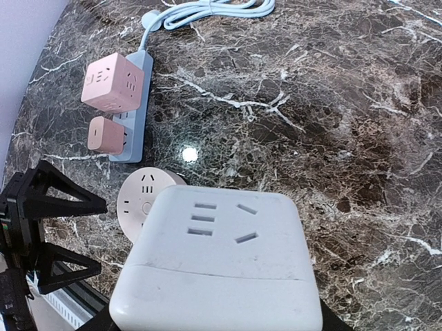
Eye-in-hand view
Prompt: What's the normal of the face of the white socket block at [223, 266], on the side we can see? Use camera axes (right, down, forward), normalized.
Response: x=0.05, y=-0.86, z=-0.51

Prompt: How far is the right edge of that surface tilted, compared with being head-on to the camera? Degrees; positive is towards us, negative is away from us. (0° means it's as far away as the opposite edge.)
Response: -4

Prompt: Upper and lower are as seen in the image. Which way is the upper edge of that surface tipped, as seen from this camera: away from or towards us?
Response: Away.

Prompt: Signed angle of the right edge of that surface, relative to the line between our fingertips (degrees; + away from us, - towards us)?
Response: 3

